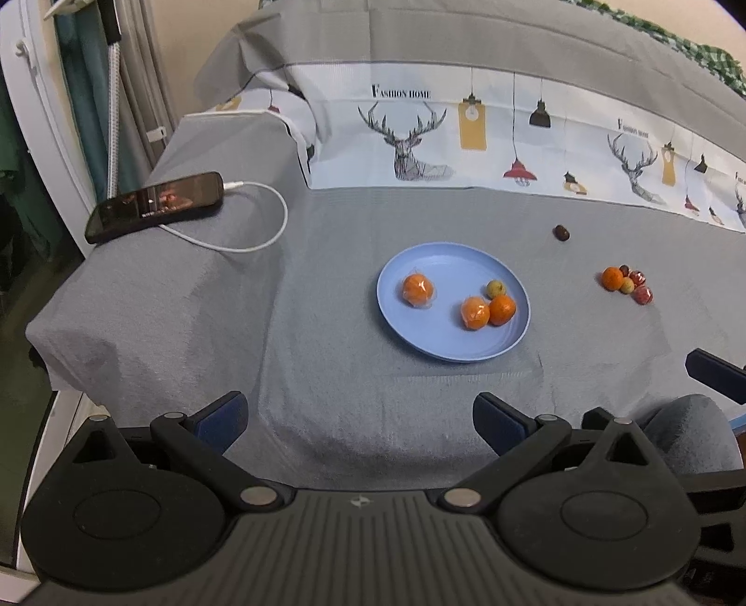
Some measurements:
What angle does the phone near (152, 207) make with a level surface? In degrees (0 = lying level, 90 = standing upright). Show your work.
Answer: Ends: right (223, 188); left (83, 231)
Axis, left to right (right, down, forward): (0.90, -0.25, 0.36)
Up: (-0.01, -0.65, -0.76)
Result: 7 degrees.
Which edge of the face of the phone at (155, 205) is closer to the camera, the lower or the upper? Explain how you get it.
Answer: Normal (right, down, forward): (0.12, -0.64, -0.76)
Result: The lower edge.
